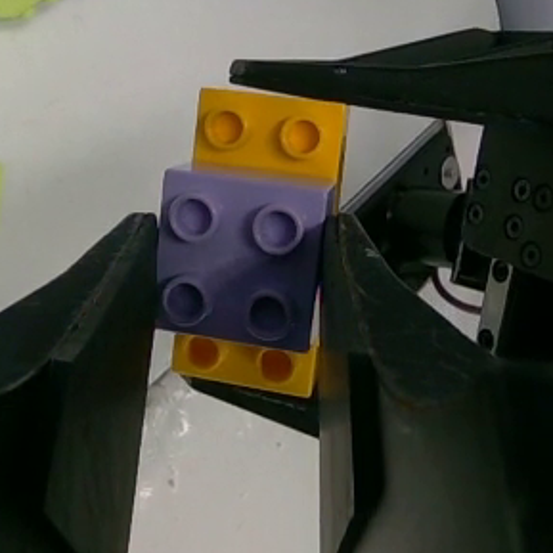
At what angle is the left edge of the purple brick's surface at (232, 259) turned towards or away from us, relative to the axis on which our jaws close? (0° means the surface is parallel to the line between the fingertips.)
Away from us by 7 deg

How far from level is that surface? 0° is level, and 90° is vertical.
53 deg

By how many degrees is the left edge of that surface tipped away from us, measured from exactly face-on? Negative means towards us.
9

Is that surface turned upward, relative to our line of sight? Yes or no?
No

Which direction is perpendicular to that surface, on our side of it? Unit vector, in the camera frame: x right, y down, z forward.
(-0.09, 0.23, -0.97)

